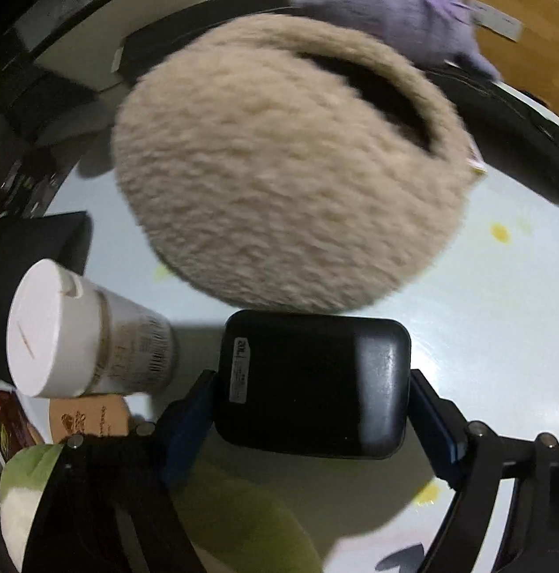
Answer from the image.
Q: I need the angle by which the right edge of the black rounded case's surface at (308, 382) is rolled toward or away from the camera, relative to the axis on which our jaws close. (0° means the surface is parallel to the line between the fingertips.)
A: 7 degrees toward the camera
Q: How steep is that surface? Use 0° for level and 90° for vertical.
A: 2 degrees
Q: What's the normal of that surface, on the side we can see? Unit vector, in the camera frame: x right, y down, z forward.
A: (-0.20, -0.32, -0.93)
